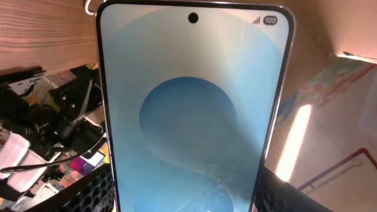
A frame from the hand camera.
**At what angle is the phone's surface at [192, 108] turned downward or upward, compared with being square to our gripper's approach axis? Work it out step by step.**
Normal (right, down, forward): (-0.03, 0.34, -0.94)
Fingers: (0.00, -0.44, 0.90)
Result: 6° upward.

